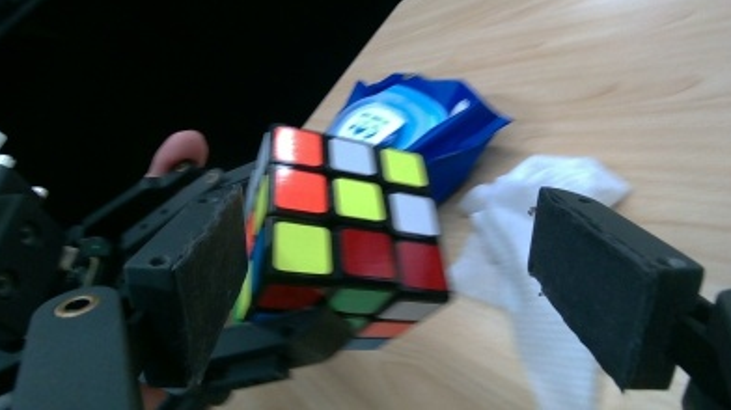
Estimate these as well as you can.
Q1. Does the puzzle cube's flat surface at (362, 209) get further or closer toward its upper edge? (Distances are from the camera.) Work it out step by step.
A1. Normal (right, down, forward): x=0.30, y=-0.58, z=-0.76
Result: further

